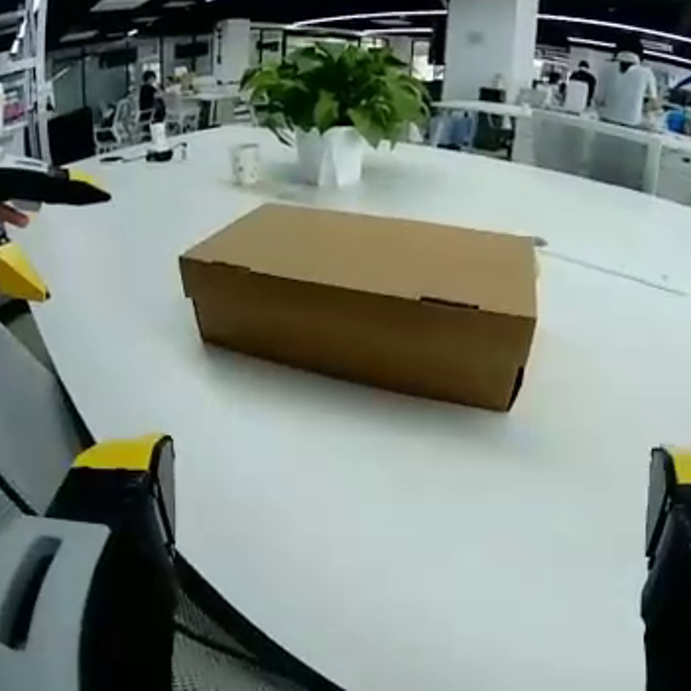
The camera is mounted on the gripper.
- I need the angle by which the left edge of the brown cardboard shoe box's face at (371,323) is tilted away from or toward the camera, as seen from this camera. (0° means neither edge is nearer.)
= 23 degrees away from the camera
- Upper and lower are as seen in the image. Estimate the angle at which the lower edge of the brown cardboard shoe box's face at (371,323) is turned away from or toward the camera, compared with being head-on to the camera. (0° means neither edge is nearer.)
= 36 degrees away from the camera
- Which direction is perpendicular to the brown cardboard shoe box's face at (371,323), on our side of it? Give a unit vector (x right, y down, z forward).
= (-0.37, 0.59, -0.72)
